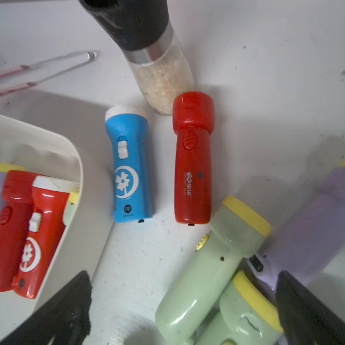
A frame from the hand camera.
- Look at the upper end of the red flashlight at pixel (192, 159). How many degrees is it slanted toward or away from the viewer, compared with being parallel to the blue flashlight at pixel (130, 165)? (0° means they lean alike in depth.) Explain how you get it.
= Ends: upper (192, 91); lower (192, 224)
Axis, lower to upper (right, down, forward): x=0.02, y=-0.98, z=0.22
Other ends: upper (124, 105); lower (135, 223)
Other axis, lower to upper: x=-0.13, y=-0.98, z=0.17
Result: 4 deg away.
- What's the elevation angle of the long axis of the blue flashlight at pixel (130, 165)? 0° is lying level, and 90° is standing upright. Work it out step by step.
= Ends: upper (124, 105); lower (135, 223)
Axis, lower to upper (right, down, forward): x=-0.13, y=-0.98, z=0.17
Up: x=-0.29, y=-0.26, z=-0.92
Result: 8 deg.
